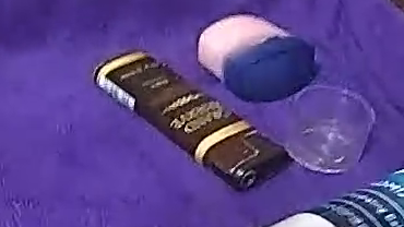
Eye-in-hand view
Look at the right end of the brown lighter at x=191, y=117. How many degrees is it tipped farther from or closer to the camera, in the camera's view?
37° closer.

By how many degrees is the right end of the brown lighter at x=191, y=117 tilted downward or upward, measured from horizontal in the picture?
36° down.

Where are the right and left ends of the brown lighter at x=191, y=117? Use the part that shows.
x=277, y=182 and x=104, y=55

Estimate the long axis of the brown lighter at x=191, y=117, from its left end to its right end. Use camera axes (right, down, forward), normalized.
[0.65, 0.49, -0.58]

